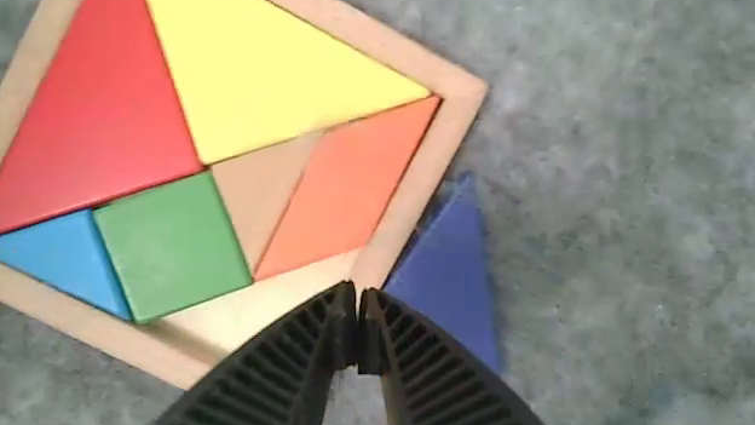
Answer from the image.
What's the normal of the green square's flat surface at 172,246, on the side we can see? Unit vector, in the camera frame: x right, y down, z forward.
[0.01, 0.08, -1.00]

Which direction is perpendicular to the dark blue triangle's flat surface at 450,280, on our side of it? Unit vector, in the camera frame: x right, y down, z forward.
[-0.01, 0.07, -1.00]

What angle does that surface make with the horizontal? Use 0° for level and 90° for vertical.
3 deg

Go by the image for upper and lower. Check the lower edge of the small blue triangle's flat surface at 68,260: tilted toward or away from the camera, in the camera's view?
away

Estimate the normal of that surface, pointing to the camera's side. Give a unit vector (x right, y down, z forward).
[-0.02, 0.10, -0.99]

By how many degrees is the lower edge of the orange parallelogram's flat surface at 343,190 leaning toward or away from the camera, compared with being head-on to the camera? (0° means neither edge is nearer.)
away by 2 deg

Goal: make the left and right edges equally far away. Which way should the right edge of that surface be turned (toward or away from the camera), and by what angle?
turn it away from the camera by 3 deg

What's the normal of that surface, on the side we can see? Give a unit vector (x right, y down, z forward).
[0.01, 0.08, -1.00]

